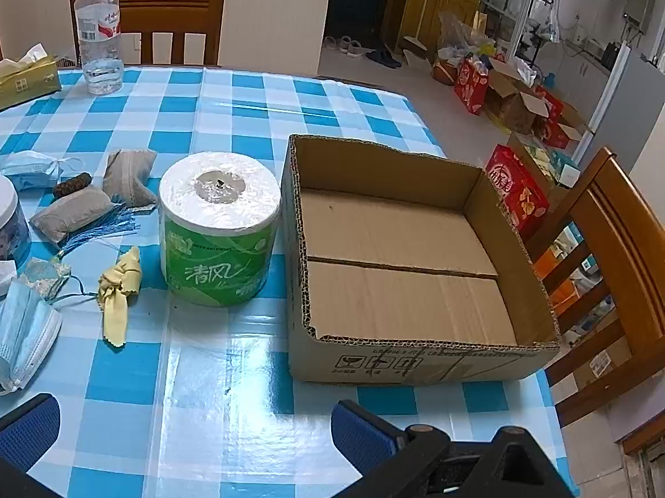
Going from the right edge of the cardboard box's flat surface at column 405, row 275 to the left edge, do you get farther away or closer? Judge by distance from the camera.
closer

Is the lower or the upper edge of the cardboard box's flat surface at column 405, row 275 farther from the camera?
the upper edge

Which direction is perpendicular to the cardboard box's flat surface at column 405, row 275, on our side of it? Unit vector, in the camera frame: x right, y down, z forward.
[0.24, -0.68, -0.69]

